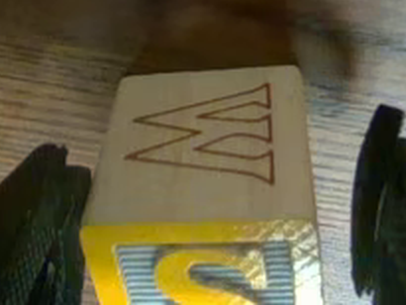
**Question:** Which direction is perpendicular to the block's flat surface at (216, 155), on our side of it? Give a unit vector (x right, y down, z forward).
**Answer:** x=-0.08, y=-0.68, z=-0.73

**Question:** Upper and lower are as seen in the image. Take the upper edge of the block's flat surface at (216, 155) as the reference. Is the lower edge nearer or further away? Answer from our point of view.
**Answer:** Nearer

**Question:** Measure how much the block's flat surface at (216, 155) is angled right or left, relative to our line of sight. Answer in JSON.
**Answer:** {"direction": "left", "degrees": 5}

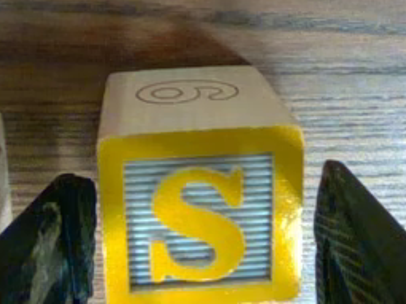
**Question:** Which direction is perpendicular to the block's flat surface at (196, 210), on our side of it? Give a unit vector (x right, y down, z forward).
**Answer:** x=0.12, y=0.41, z=-0.90

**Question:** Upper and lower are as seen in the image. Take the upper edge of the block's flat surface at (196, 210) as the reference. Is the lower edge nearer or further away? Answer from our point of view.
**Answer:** Further away

